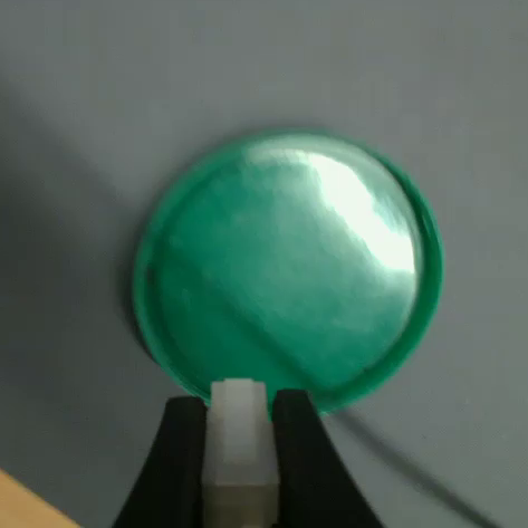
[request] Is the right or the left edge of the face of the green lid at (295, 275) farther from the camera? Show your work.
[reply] Normal (right, down, forward): (0.19, 0.31, -0.93)
Result: right
